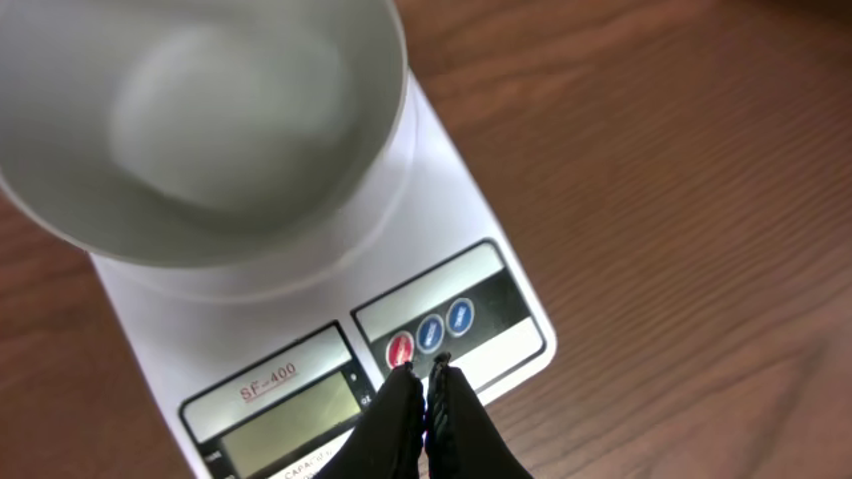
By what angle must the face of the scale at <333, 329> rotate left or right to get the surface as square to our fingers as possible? Turn it left by 10 degrees
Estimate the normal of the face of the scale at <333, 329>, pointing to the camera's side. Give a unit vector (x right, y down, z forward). (0.14, -0.10, -0.98)
